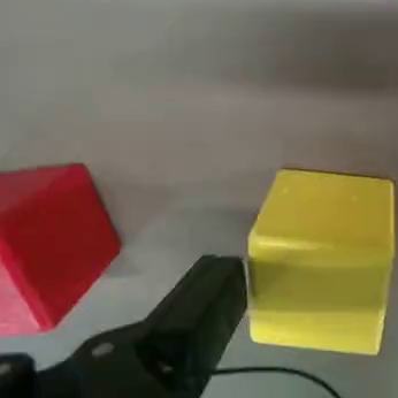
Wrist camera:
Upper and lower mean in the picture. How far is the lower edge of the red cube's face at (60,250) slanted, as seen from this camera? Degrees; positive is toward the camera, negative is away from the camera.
3
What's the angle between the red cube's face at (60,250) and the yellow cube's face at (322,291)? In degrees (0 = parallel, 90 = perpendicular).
90°
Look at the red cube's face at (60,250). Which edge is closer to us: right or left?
left
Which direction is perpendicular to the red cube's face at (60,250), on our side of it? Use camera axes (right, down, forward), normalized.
(0.88, -0.08, -0.47)
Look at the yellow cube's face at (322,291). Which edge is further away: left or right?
left
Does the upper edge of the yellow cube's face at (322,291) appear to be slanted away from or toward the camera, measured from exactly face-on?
toward
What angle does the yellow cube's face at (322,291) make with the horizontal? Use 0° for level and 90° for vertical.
2°
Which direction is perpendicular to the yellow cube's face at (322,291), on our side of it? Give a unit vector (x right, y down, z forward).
(-0.37, 0.50, -0.78)
